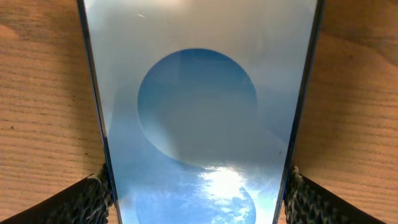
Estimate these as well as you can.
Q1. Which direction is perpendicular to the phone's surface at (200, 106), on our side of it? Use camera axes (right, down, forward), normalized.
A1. x=-0.03, y=0.37, z=-0.93

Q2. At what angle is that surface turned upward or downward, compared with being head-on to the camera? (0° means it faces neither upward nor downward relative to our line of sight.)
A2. Downward by 20°.

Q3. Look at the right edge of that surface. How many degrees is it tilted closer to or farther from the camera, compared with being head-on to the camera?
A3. Closer to the camera by 1°.

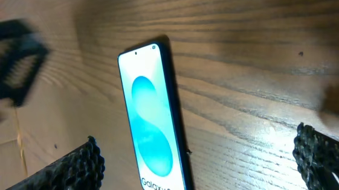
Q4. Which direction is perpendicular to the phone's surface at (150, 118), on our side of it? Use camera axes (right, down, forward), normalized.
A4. x=-0.71, y=0.19, z=-0.67

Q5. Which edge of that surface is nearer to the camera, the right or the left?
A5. The right edge.

